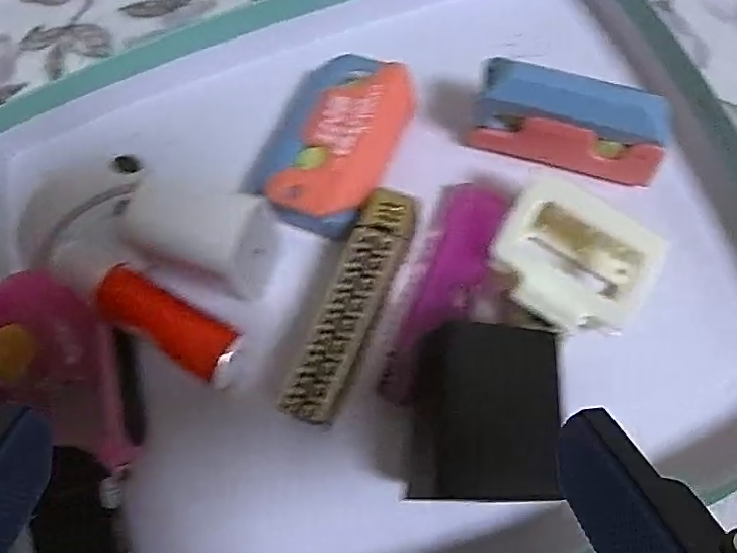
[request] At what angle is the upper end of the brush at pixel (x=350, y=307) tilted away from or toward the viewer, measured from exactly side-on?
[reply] away by 15°
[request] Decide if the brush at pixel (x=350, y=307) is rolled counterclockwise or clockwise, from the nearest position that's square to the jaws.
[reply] CW
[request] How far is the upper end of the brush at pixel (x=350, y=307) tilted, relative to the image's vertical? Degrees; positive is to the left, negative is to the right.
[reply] -23
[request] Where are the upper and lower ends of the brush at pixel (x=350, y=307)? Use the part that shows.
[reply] (x=398, y=191) and (x=301, y=422)
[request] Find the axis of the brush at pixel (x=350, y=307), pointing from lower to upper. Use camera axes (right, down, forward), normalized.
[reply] (0.36, -0.88, 0.30)
